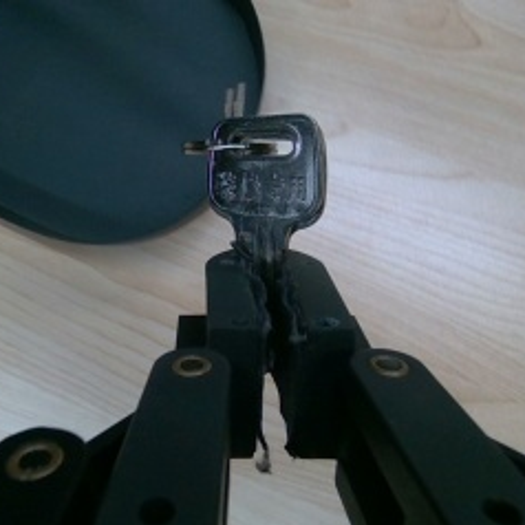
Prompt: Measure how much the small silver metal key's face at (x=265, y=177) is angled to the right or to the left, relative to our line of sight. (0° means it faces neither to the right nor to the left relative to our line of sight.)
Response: To the left by 3 degrees.

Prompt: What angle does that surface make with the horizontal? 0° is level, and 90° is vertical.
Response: 9 degrees.

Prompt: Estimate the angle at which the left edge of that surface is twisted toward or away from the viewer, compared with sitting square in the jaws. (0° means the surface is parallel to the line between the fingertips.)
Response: Away from the viewer by 8 degrees.

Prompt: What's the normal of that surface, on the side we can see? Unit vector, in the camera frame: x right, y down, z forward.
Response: (-0.06, 0.14, -0.99)

